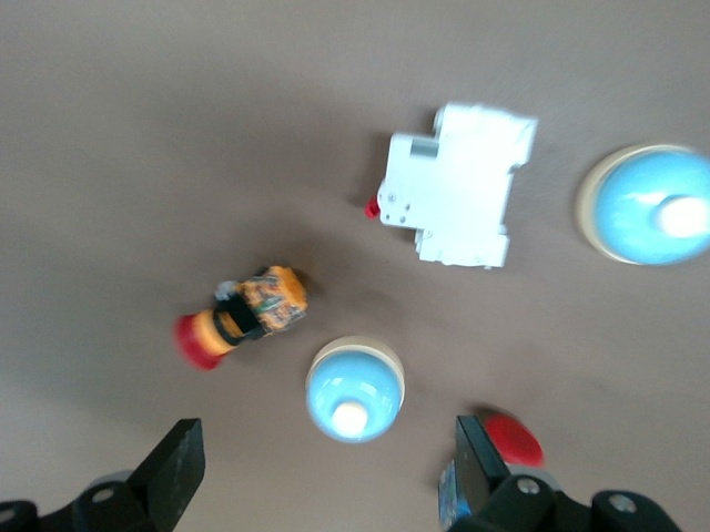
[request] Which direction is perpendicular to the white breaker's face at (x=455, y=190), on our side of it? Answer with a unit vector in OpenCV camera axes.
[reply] (-0.10, 0.30, -0.95)
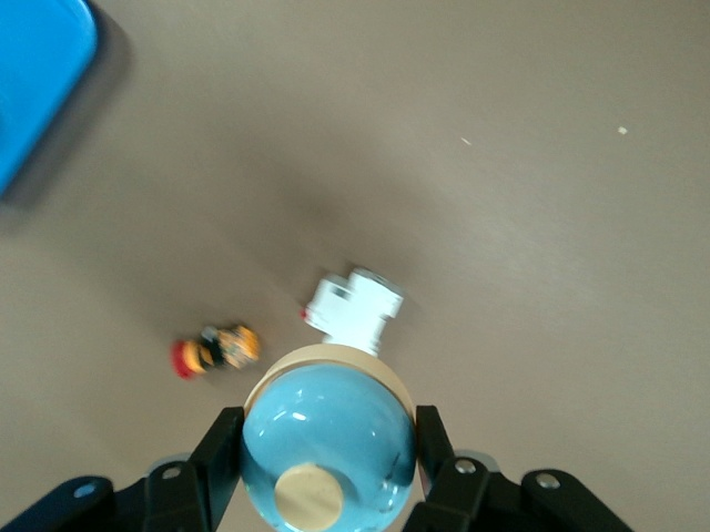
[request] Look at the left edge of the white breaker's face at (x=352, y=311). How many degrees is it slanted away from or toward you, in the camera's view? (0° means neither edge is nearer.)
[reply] Away by 9°.
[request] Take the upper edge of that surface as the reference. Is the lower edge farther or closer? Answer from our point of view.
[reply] Farther.
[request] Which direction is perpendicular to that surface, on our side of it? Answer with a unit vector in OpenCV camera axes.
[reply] (-0.15, 0.14, -0.98)
